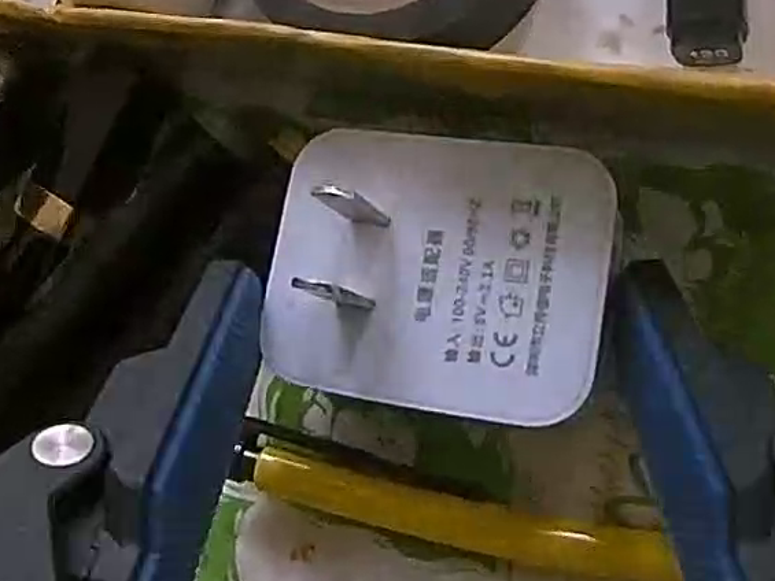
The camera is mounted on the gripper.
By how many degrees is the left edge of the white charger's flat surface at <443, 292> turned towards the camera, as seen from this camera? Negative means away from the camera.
-14
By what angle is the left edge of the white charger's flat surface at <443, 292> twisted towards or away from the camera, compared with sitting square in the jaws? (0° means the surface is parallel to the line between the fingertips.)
14° away from the camera
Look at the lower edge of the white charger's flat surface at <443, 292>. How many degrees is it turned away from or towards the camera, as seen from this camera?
4° towards the camera
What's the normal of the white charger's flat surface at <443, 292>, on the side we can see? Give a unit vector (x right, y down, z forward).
x=-0.30, y=-0.07, z=-0.95
